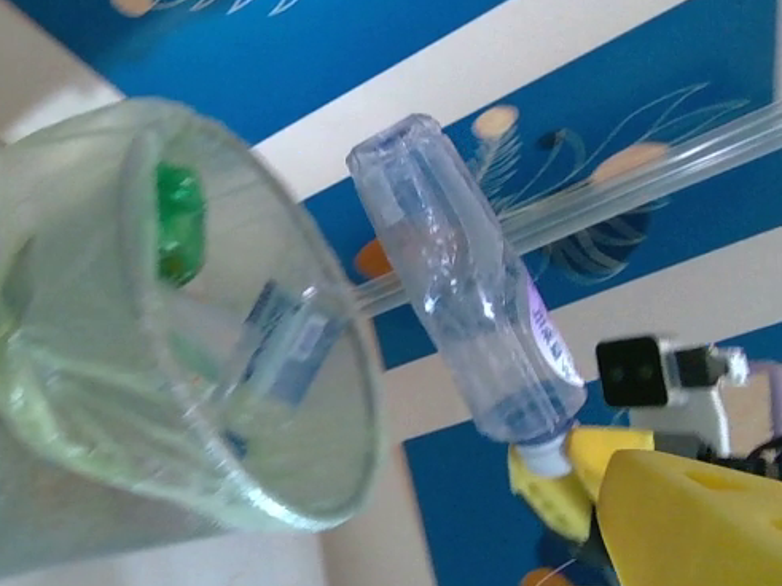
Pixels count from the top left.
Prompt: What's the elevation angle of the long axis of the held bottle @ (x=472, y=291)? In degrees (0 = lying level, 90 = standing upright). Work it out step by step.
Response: Ends: upper (x=389, y=126); lower (x=562, y=474)
Axis, lower to upper (right, down, forward): x=-0.43, y=-0.90, z=-0.09
Up: x=0.88, y=-0.39, z=-0.25
Result: 0 degrees

